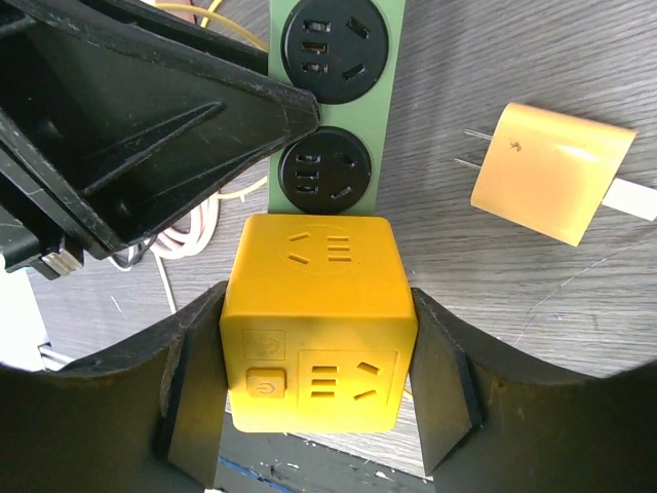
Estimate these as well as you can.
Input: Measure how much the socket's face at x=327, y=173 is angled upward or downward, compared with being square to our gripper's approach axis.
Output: Upward by 20 degrees
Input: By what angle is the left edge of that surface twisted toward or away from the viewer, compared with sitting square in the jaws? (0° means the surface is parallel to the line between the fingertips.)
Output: Toward the viewer by 3 degrees
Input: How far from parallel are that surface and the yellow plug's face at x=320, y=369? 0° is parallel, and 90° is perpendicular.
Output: 3 degrees
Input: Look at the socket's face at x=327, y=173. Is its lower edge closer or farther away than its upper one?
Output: Farther away
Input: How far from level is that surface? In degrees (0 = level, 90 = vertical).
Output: 41 degrees
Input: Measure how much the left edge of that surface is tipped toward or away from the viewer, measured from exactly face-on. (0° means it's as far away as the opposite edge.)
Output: Toward the viewer by 2 degrees
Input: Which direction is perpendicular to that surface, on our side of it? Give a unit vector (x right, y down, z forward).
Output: x=0.04, y=0.51, z=-0.86
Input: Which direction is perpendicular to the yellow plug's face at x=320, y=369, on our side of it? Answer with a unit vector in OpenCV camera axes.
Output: x=0.06, y=0.46, z=-0.89
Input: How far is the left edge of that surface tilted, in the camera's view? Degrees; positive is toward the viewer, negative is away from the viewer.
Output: 3
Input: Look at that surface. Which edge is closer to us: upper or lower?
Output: The upper edge
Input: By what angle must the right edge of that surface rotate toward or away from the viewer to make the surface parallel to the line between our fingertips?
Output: Turn it toward the viewer by 4 degrees
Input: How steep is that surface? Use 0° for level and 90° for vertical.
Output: 41 degrees
